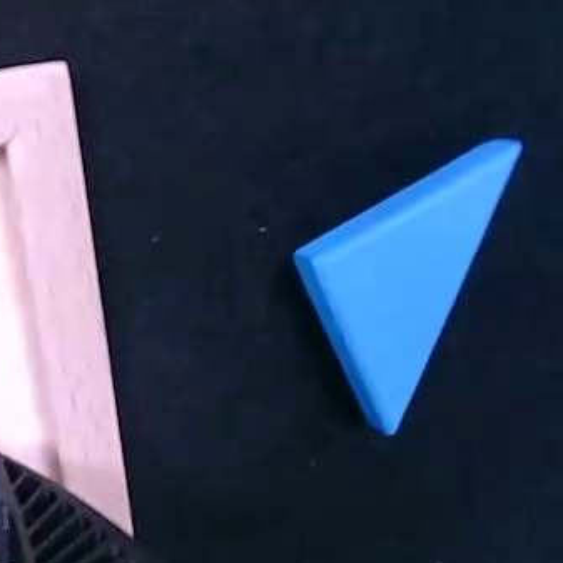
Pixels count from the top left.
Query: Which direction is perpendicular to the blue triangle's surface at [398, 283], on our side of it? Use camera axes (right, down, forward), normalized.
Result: (0.42, 0.23, -0.88)
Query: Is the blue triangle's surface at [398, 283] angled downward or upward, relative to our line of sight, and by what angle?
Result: 16 deg down
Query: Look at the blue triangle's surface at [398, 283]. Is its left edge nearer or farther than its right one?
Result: Nearer
